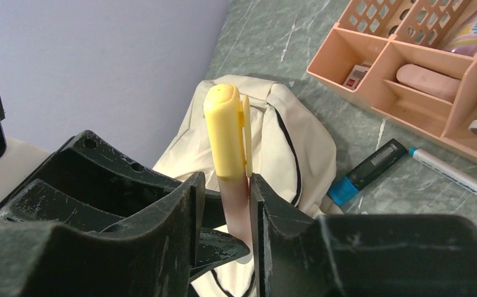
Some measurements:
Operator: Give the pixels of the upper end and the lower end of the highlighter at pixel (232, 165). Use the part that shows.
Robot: (222, 83) and (242, 250)
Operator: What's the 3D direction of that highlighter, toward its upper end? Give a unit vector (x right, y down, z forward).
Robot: [-0.08, -0.82, -0.56]
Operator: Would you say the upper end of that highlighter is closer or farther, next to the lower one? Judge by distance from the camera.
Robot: Closer
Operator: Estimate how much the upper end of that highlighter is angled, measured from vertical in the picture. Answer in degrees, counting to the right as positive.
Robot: -7
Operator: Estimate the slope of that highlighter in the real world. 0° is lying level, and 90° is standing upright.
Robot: 39 degrees
